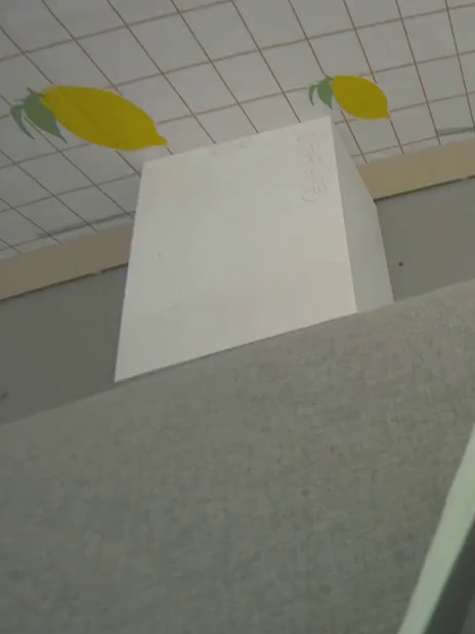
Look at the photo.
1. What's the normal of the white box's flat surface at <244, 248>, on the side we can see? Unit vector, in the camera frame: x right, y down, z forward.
(-0.51, -0.51, -0.70)
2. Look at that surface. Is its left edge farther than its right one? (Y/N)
Y
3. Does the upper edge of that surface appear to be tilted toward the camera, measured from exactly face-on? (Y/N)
N
